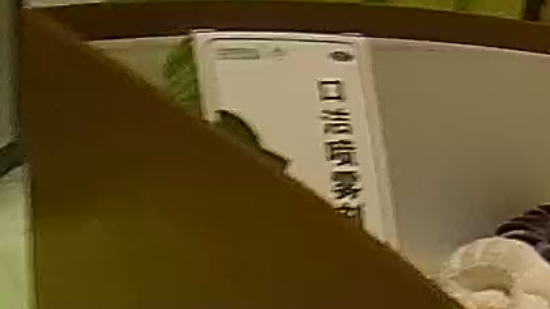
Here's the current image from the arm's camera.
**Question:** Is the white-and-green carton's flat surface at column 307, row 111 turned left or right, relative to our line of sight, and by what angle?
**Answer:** 26° right

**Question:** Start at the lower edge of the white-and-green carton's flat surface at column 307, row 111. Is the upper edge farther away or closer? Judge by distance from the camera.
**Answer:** farther away

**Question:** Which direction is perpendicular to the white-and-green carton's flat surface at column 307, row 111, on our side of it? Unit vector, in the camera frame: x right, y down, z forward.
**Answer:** [0.39, -0.23, -0.89]

